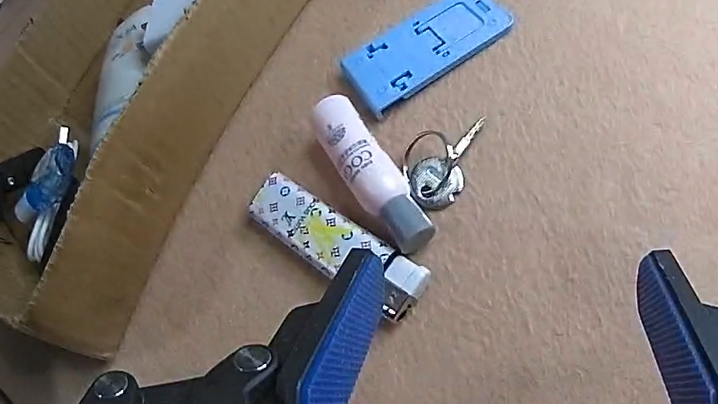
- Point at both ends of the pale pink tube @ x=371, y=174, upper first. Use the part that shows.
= x=319, y=101 and x=425, y=245
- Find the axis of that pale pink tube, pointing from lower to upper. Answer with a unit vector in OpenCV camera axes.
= (-0.54, -0.74, 0.40)
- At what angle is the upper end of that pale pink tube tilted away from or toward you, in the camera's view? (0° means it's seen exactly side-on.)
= 26° away
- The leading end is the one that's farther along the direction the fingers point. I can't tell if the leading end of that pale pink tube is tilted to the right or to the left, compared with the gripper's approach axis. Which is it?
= Left
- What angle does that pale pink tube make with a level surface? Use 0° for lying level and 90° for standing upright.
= 7°
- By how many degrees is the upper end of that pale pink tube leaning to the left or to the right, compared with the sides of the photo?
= 37° left
